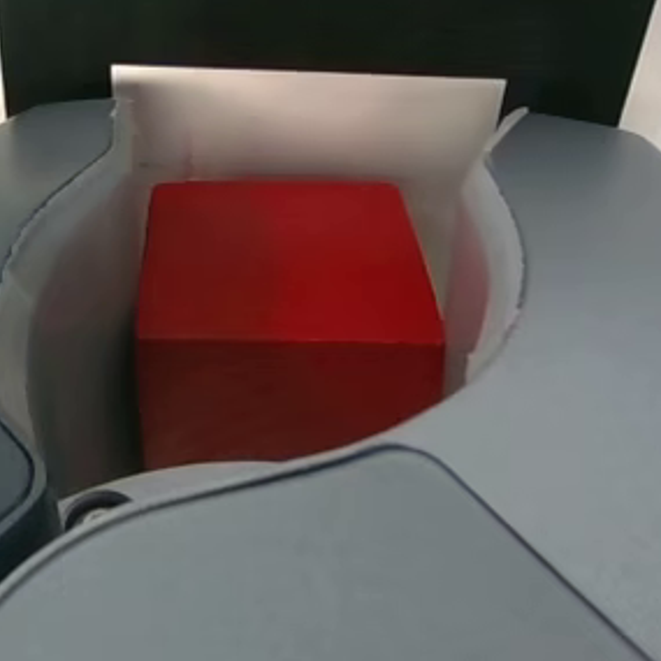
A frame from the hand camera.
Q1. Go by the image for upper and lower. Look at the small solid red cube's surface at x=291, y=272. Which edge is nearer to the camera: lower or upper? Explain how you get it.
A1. Normal (right, down, forward): [0.09, -0.72, -0.68]
Result: lower

